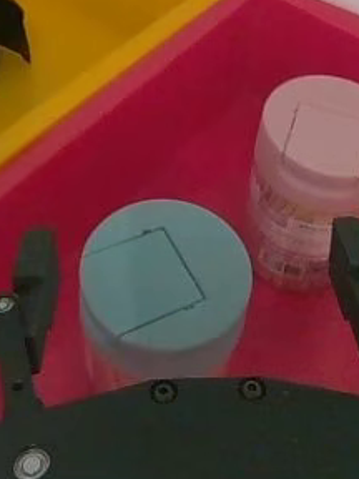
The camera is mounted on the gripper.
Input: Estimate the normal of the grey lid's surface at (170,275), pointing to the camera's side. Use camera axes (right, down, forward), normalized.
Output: x=0.07, y=-0.52, z=-0.85
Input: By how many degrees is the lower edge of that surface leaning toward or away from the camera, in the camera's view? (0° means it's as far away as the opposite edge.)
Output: toward the camera by 29°
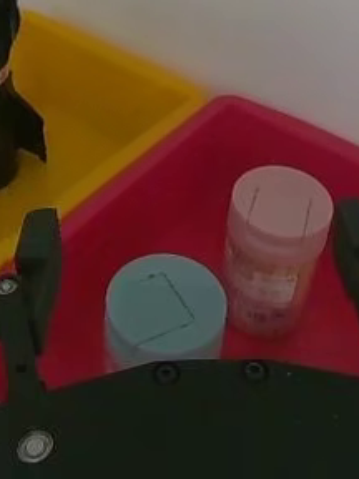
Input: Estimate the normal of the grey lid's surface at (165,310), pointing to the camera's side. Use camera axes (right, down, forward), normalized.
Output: x=0.08, y=-0.66, z=-0.75
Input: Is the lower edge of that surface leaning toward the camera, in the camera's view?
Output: yes
